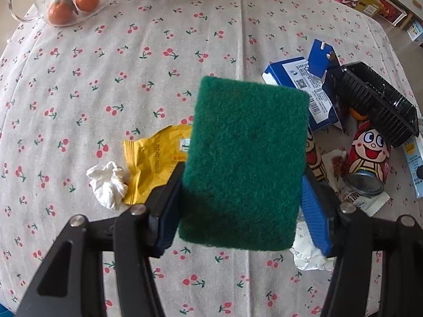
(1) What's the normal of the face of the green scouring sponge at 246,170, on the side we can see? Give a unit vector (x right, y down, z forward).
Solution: (-0.04, -0.04, -1.00)
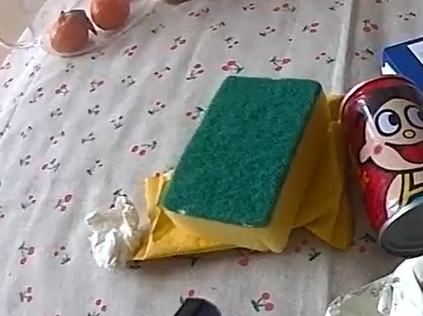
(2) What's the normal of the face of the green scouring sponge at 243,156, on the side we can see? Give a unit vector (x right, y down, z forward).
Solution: (-0.37, -0.58, -0.73)
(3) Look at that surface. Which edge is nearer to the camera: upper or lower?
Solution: The lower edge
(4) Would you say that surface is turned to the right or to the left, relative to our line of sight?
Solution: To the left
